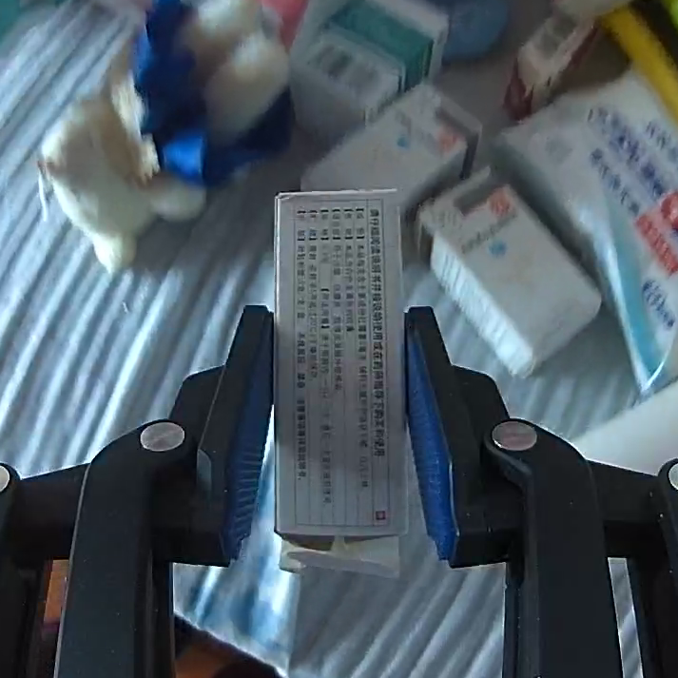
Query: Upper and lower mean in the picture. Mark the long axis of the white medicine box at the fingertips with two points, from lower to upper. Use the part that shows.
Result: (341, 577) and (335, 191)
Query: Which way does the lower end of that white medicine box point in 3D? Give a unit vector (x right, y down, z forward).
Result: [0.01, 1.00, -0.07]
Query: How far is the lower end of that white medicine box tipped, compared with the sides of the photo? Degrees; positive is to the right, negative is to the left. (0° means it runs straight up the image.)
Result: 1
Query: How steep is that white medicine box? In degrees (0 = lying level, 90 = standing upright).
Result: 10 deg.
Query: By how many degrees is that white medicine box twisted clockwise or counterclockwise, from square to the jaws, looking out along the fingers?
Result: 1 deg CCW.
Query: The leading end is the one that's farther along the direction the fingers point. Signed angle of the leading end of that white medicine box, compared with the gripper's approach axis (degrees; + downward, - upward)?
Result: -55
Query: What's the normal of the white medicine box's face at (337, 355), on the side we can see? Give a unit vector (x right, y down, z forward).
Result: [-0.12, -0.06, -0.99]
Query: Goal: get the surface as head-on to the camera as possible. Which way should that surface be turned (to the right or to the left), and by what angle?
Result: Turn it 7 deg right.
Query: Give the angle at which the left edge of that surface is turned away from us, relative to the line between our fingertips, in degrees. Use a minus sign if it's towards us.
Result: 7
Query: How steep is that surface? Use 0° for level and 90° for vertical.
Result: 12 deg.
